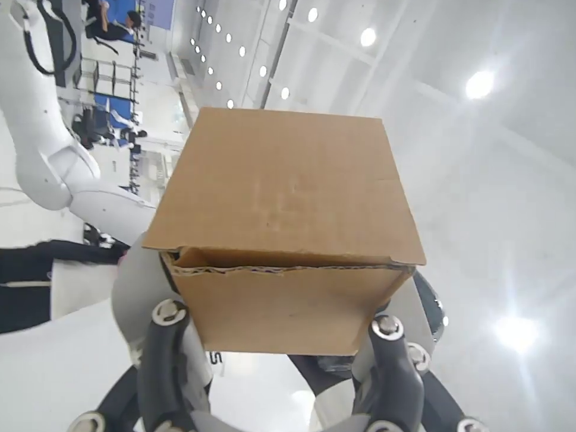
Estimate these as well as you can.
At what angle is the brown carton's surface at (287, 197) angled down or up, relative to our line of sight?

up by 46°

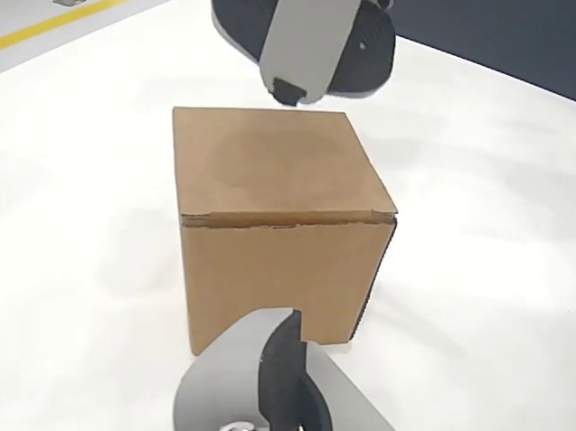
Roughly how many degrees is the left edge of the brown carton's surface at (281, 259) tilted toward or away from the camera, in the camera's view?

toward by 14°

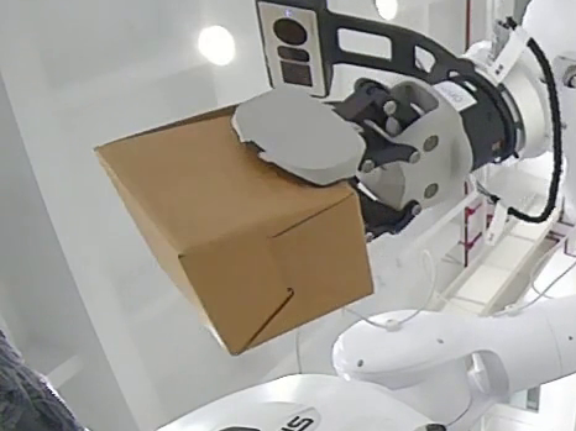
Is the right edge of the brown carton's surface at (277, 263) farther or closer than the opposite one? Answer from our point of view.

farther

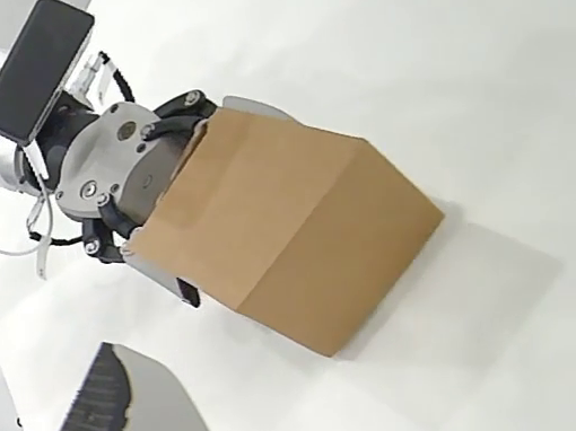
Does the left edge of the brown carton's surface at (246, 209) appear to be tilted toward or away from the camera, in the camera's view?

away

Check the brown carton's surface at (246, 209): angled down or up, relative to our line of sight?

up

